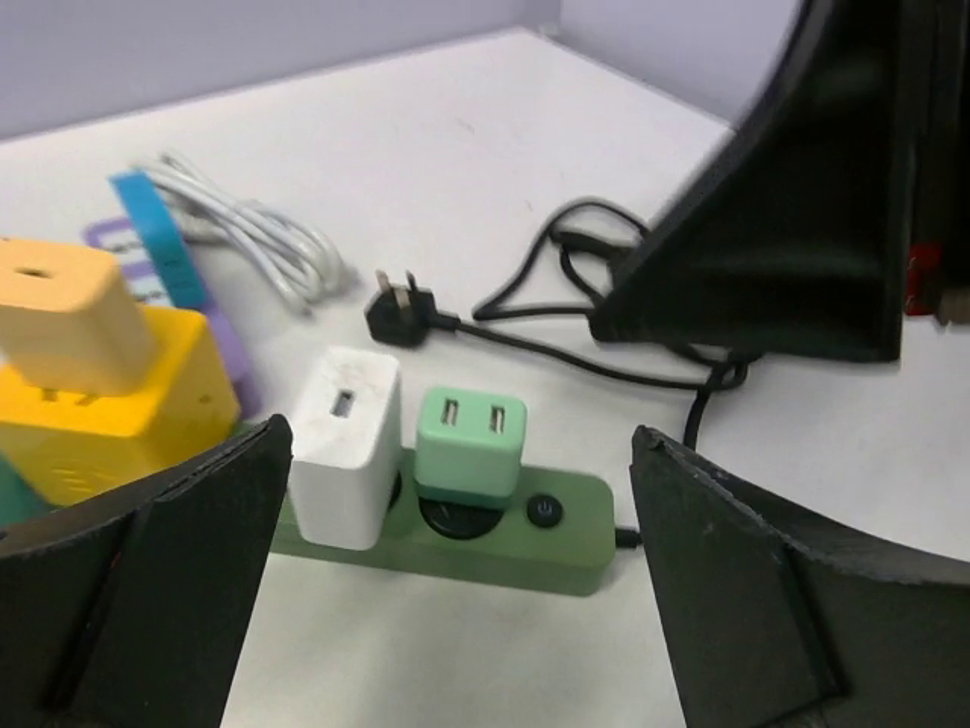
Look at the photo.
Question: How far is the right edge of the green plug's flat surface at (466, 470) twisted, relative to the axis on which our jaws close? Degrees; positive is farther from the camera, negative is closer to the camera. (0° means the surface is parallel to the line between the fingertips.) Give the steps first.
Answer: Normal (right, down, forward): x=-0.08, y=0.69, z=-0.72
Line between the fingertips: x=1.00, y=0.01, z=0.00
Result: -4

